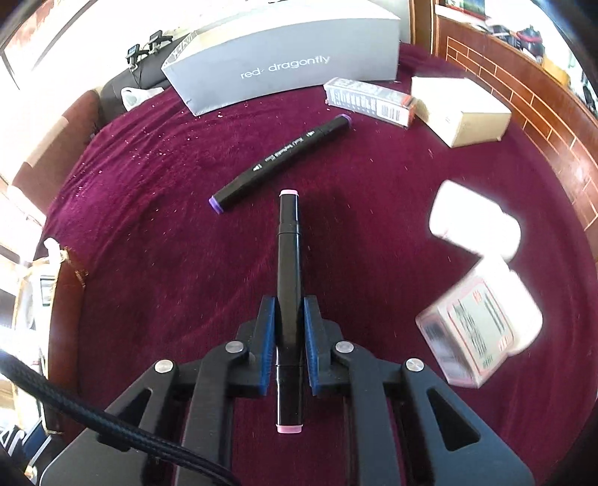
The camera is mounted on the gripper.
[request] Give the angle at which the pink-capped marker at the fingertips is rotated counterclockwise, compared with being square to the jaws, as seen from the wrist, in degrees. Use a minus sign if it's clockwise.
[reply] 0
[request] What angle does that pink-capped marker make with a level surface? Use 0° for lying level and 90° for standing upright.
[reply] 1 degree.
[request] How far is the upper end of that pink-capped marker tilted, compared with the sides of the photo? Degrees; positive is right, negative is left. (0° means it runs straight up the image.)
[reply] 0
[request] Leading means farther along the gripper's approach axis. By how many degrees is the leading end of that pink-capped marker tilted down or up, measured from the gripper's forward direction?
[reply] 47 degrees up.
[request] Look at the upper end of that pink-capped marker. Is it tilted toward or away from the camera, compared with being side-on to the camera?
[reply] Away.
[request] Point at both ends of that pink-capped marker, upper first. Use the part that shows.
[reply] x=289, y=188 and x=289, y=433
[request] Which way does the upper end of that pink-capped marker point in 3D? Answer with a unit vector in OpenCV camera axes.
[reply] x=-0.02, y=-0.87, z=0.48
